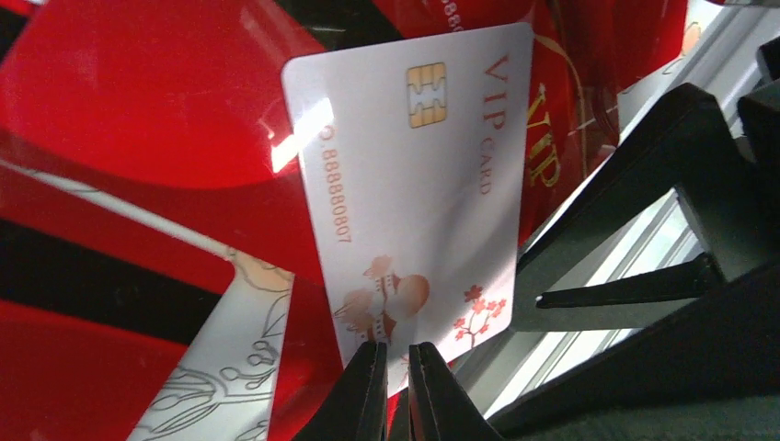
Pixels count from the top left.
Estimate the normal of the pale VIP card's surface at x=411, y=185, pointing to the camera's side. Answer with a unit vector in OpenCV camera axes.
x=0.51, y=0.37, z=-0.77
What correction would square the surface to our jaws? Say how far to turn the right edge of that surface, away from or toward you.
Turn it toward me by 32°.
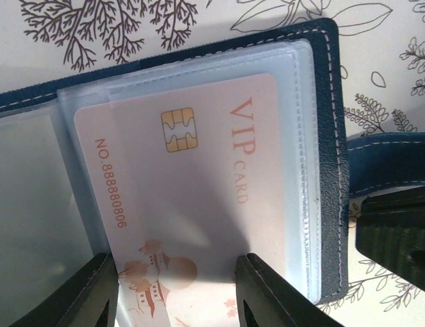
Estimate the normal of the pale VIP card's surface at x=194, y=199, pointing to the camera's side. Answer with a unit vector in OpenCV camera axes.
x=0.24, y=0.30, z=-0.92
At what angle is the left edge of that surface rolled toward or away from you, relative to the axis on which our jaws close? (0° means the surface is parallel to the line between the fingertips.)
Toward me by 7°.
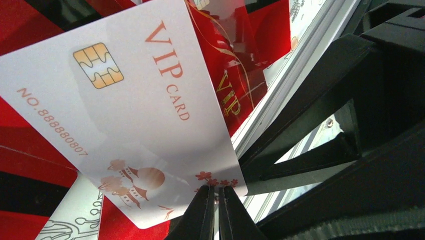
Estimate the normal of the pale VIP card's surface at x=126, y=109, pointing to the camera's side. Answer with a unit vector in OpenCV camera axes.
x=0.24, y=0.53, z=-0.82
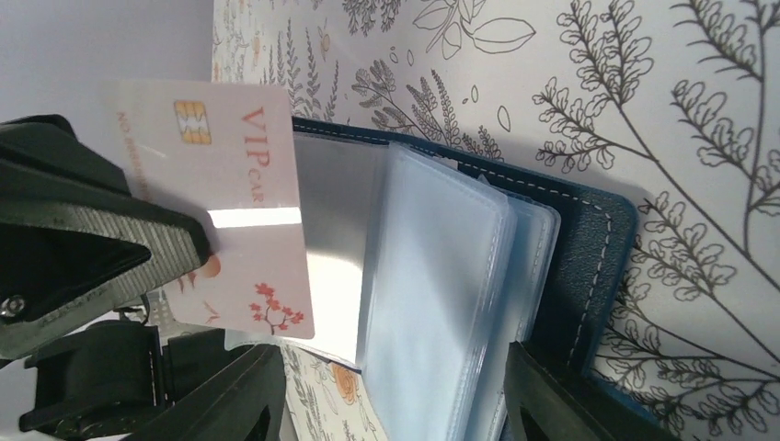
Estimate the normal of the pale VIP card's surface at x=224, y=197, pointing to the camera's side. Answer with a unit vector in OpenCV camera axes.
x=-0.15, y=0.47, z=-0.87
